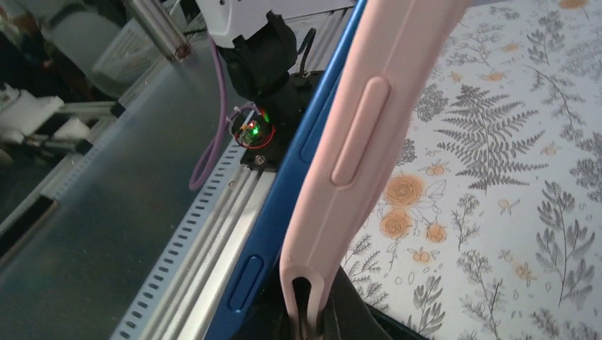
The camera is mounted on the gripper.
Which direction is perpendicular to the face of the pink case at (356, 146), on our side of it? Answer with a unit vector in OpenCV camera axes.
x=-0.08, y=0.42, z=-0.90
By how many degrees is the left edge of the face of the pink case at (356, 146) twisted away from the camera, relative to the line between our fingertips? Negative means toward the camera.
3
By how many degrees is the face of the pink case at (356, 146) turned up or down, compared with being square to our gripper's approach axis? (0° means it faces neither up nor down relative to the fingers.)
0 deg
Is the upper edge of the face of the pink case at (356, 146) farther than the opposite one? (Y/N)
N
